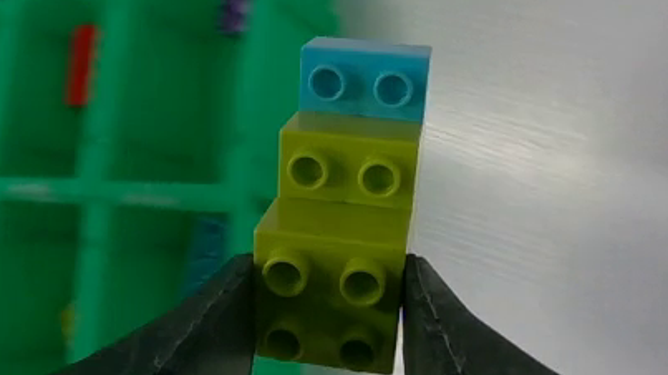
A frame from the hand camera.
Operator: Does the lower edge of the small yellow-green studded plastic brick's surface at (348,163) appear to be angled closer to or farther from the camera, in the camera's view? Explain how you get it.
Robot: Normal (right, down, forward): x=-0.17, y=0.21, z=-0.96
Result: farther from the camera
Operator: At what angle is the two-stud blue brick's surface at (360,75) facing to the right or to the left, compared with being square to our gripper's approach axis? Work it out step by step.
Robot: Normal (right, down, forward): x=-0.12, y=0.19, z=-0.97
Fingers: x=0.03, y=-0.77, z=0.64
Result: to the left by 6 degrees
